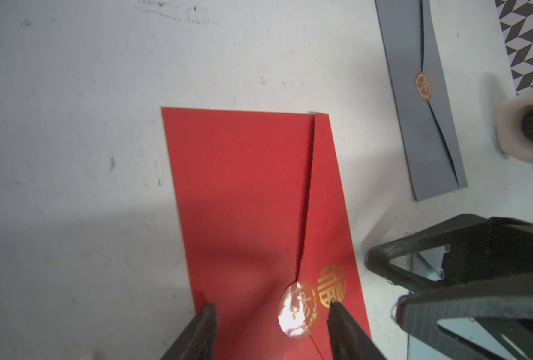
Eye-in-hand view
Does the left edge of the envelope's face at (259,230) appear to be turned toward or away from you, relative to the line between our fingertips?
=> toward
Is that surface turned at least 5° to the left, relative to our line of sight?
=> no
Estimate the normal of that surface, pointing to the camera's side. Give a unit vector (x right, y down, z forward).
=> [0.46, -0.18, -0.87]
